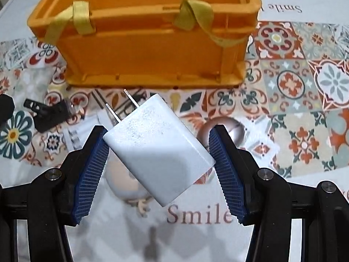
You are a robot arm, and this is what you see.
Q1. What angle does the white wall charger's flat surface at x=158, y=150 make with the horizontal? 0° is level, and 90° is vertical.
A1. 19°

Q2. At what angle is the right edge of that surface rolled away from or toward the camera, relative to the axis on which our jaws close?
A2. 2° toward the camera

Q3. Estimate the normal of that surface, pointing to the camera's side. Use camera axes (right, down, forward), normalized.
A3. [0.03, -0.08, -1.00]

